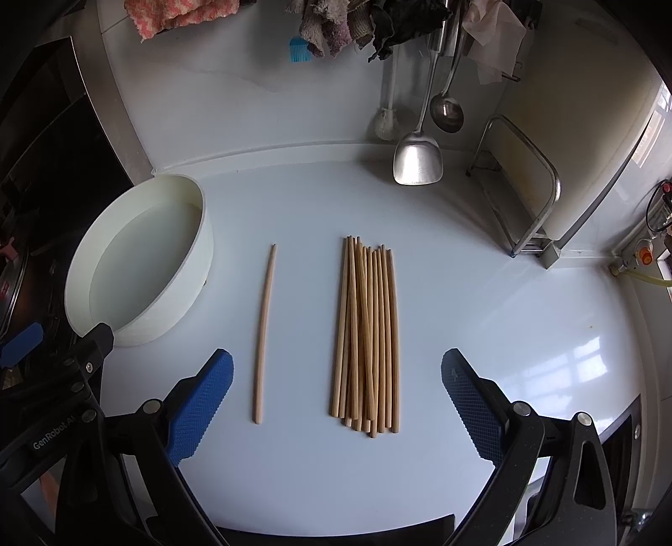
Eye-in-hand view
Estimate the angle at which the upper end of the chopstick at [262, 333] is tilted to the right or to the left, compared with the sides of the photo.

Right by 5°

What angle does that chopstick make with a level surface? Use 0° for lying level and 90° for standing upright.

0°

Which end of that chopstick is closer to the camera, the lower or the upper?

Lower

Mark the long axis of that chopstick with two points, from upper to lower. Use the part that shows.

[273, 243] and [257, 423]

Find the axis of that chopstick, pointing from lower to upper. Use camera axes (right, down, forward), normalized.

[-0.01, -0.85, 0.52]

